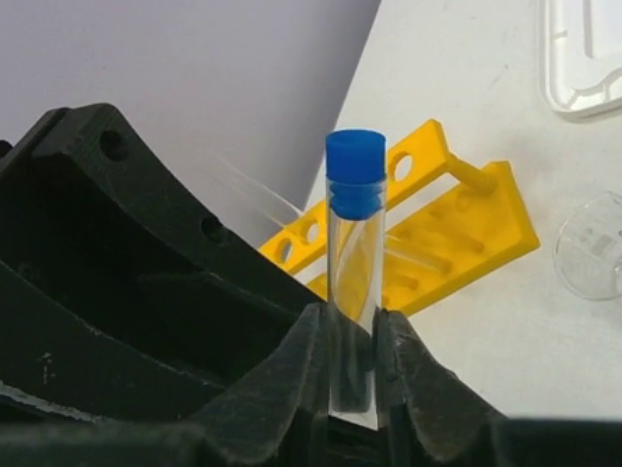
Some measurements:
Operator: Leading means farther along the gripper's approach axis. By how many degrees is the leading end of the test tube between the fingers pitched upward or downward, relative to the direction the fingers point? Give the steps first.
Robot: Ends: upper (360,130); lower (351,412)
Axis, lower to upper (right, down, forward): (0.00, -0.95, -0.32)
Fingers: (0.06, -0.75, 0.66)
Result: 60° up
